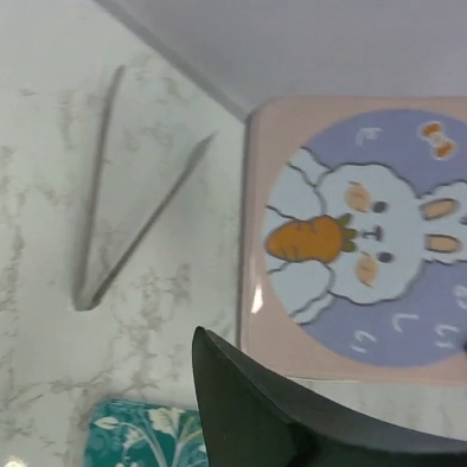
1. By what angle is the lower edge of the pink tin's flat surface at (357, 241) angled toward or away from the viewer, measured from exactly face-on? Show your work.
Normal (right, down, forward): x=0.12, y=-0.13, z=-0.98
Result: 6° toward
